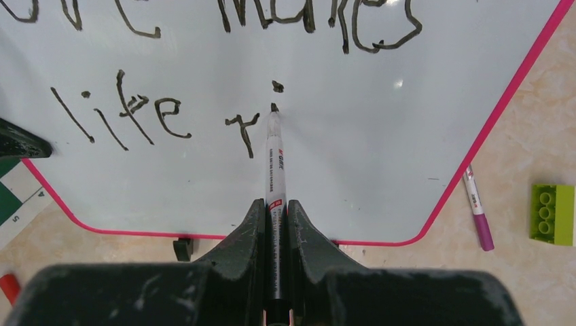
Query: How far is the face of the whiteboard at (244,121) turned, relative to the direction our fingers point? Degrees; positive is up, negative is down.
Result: 6
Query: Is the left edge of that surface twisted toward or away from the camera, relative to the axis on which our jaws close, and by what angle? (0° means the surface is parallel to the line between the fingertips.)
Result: 3 degrees away
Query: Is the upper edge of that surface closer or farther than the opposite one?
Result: closer
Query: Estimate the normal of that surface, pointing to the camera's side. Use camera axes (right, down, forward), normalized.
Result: [-0.05, 0.69, -0.72]
